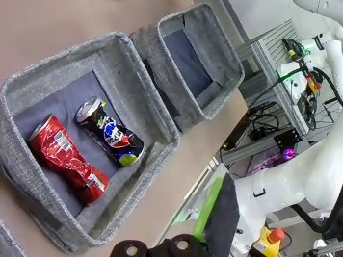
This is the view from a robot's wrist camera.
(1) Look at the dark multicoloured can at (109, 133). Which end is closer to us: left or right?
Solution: left
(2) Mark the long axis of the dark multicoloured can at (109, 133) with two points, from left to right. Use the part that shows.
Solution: (82, 106) and (137, 159)
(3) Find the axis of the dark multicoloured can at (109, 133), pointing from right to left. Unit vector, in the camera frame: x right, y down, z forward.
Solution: (-0.65, -0.64, -0.41)
